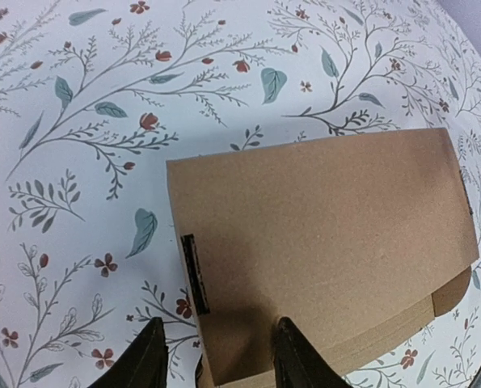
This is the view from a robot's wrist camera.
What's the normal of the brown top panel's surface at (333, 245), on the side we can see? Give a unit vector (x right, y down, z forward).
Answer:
x=0.18, y=-0.28, z=-0.94
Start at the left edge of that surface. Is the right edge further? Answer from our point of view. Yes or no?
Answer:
Yes.
